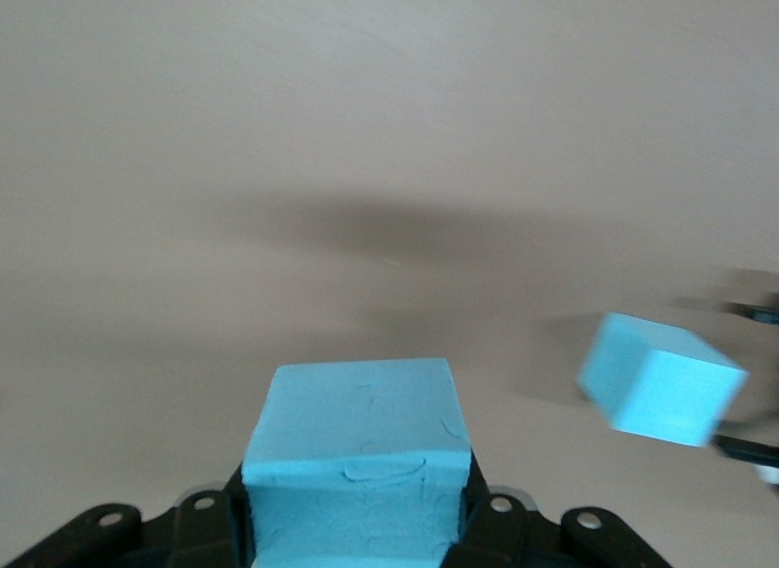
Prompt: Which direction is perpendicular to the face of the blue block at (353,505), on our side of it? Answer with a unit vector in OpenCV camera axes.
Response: [0.05, 0.22, -0.97]

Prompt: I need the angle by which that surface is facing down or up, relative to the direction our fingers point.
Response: Down by 7 degrees

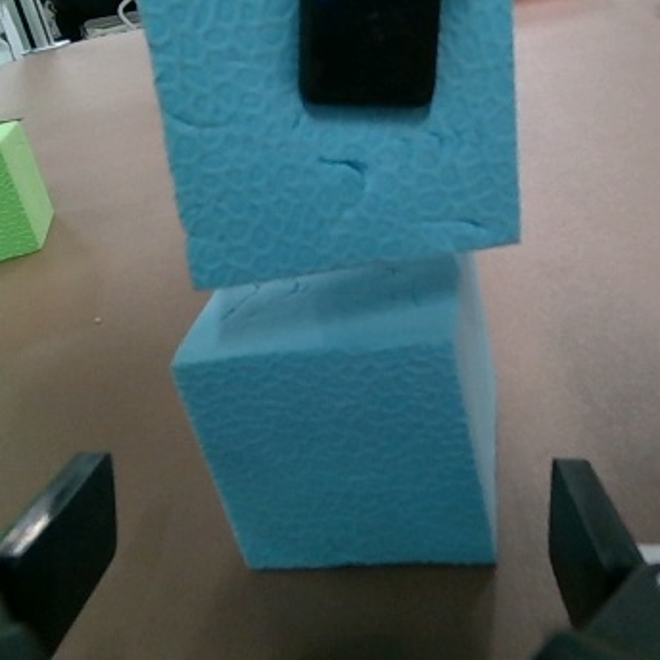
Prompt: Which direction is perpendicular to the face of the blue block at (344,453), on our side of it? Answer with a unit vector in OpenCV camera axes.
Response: [-0.20, 0.54, -0.82]

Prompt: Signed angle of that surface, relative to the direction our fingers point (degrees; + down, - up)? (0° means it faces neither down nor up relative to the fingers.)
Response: 16

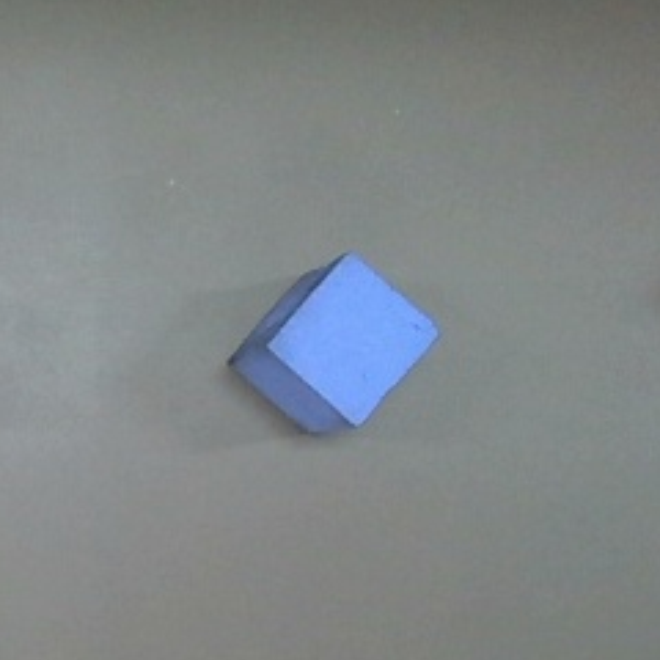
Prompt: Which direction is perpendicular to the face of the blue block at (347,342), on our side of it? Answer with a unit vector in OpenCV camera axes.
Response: [0.36, -0.11, -0.93]

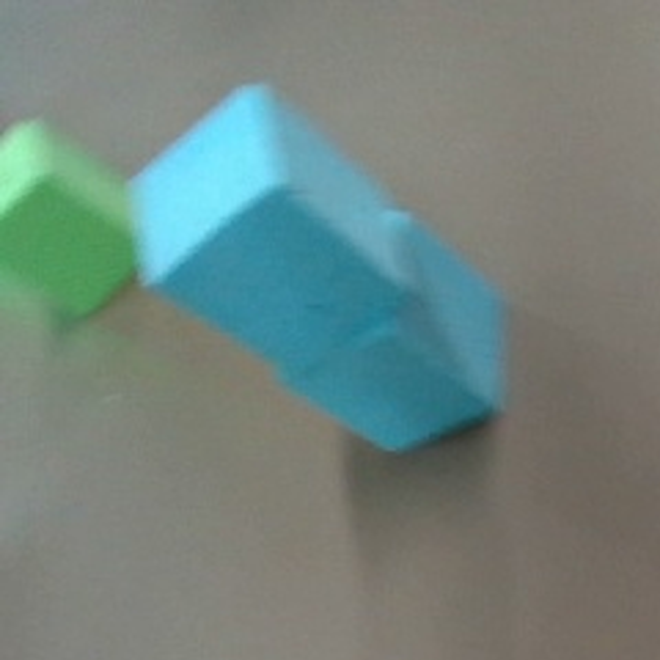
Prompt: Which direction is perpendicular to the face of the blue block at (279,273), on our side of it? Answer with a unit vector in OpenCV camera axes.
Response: [0.10, 0.70, -0.71]

